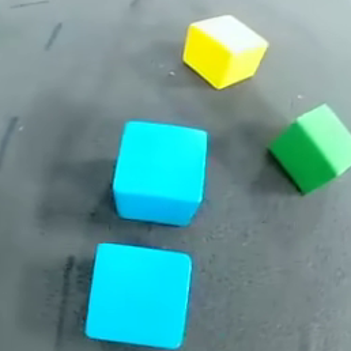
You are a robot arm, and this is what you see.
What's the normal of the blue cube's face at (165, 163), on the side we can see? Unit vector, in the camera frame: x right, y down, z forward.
(0.14, -0.42, -0.89)
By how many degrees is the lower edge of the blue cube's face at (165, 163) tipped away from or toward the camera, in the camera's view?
28° toward the camera.
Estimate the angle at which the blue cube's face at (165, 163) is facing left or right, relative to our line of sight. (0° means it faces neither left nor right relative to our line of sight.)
7° right.
